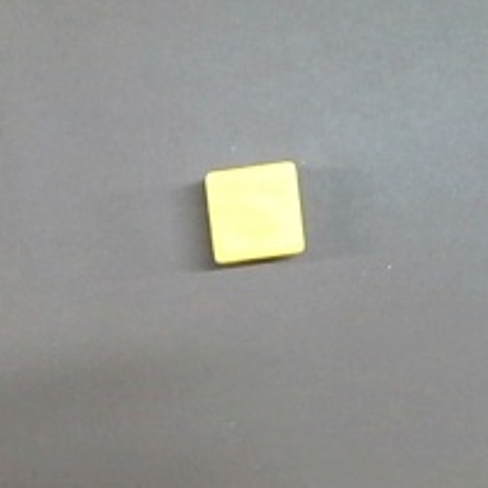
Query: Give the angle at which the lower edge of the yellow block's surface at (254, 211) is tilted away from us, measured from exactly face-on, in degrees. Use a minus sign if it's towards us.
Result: 1
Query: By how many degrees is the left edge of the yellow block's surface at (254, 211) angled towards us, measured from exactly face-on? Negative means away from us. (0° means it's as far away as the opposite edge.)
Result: 3
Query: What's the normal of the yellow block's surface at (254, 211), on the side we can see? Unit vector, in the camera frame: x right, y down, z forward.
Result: [0.04, 0.05, -1.00]
